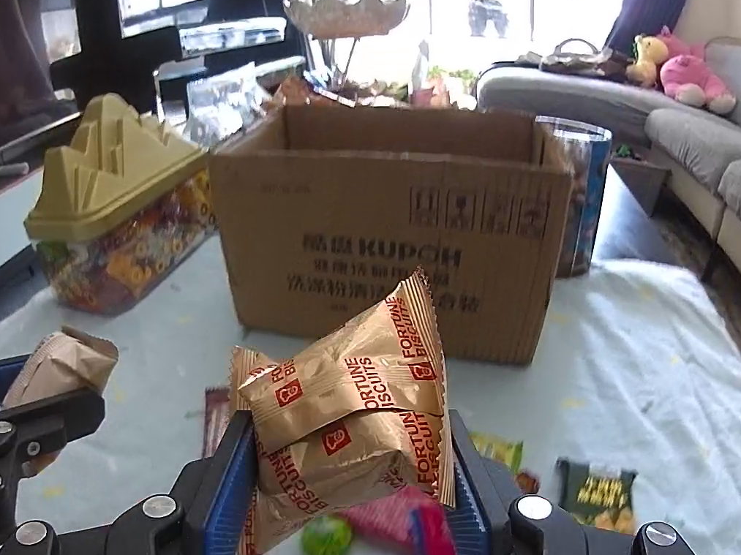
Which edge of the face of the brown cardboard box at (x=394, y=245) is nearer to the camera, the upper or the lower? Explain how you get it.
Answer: Normal (right, down, forward): (-0.23, 0.55, -0.80)
Result: upper
